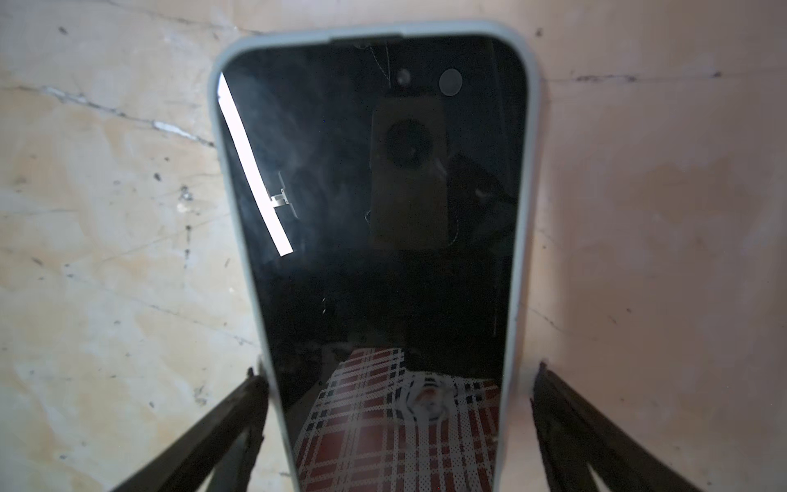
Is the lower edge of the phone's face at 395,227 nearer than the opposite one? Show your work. Normal (right, down, forward): x=-0.01, y=0.33, z=-0.95
Result: no
